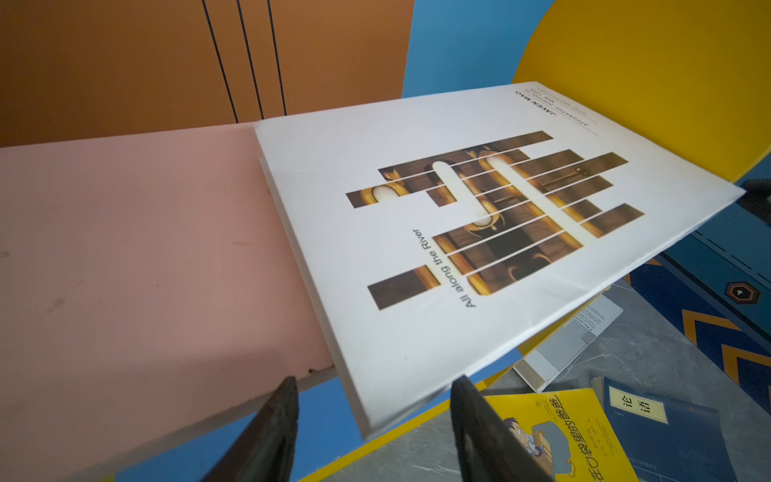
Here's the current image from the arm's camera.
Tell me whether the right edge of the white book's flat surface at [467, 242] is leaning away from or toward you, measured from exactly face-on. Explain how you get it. Normal (right, down, forward): (0.12, -0.65, -0.75)
Result: Away from me.
